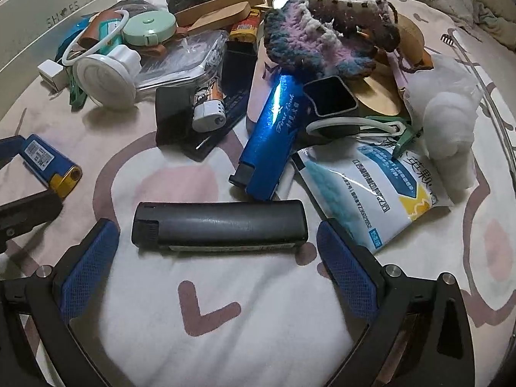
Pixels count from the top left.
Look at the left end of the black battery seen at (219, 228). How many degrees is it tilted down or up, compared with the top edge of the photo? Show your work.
Ends: left (131, 225); right (307, 223)
Result: Down by 1°.

